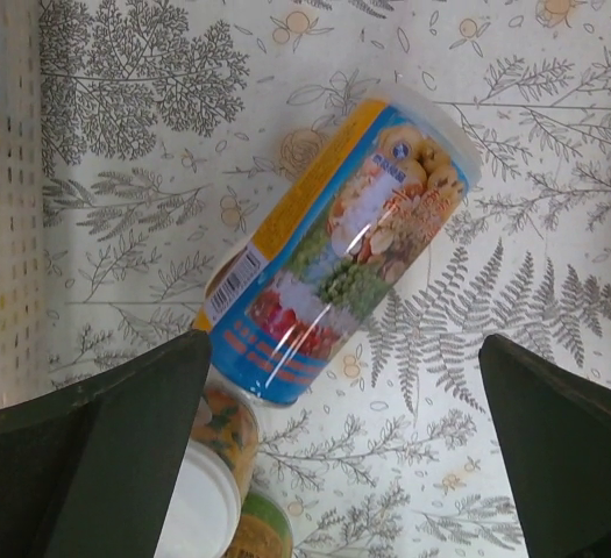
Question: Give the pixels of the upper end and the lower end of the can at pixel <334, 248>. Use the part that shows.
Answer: <442, 111> and <230, 382>

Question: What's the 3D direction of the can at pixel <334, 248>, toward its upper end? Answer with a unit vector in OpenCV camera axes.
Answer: x=0.61, y=-0.78, z=-0.15

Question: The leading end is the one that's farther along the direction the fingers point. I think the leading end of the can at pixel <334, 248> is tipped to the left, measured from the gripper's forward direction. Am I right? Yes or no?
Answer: no

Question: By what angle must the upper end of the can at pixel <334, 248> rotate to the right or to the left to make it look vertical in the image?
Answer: turn it 38 degrees left

